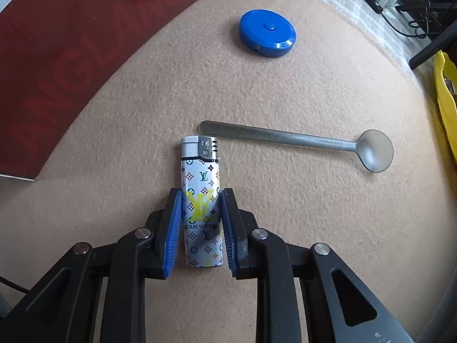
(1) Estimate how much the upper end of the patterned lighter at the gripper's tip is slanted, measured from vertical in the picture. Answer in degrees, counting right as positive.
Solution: -2
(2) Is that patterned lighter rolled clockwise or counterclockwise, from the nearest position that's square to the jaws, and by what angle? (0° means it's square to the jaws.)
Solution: 2 degrees counterclockwise
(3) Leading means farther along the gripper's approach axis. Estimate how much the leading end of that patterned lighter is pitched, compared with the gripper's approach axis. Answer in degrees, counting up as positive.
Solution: 63
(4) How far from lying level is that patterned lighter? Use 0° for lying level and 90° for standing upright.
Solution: 2 degrees
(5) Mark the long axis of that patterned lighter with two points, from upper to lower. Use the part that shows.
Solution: (199, 135) and (203, 267)
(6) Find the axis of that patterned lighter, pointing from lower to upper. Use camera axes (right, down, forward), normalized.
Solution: x=-0.05, y=-1.00, z=0.05
